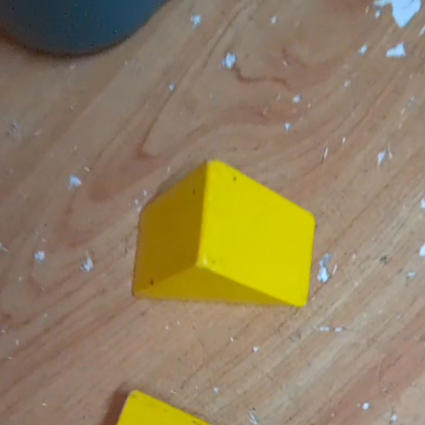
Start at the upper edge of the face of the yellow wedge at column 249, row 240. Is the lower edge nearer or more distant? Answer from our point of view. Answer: Nearer
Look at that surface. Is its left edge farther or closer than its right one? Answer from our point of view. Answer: Closer
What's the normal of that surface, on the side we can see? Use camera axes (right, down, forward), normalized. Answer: [0.56, -0.28, -0.78]
